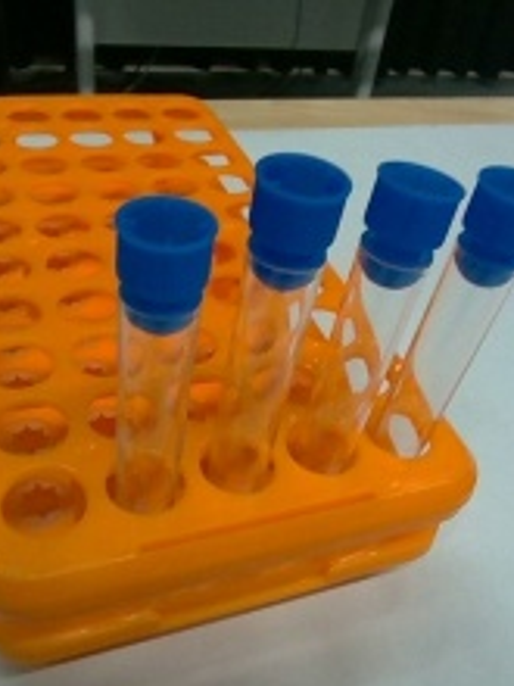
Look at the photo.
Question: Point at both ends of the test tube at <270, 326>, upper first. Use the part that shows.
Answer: <308, 156> and <234, 491>

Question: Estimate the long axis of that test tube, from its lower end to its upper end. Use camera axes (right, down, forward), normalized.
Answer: [0.15, -0.72, -0.68]

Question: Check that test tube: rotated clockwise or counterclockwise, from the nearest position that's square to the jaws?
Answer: Clockwise

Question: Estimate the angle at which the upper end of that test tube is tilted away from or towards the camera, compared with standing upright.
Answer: 3 degrees towards the camera

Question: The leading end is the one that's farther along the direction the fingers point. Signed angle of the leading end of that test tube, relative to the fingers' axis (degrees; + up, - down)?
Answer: -62

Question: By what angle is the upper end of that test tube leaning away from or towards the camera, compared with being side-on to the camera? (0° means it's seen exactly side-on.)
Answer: 44 degrees towards the camera

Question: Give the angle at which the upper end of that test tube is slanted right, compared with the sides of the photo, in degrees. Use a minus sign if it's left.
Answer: 13

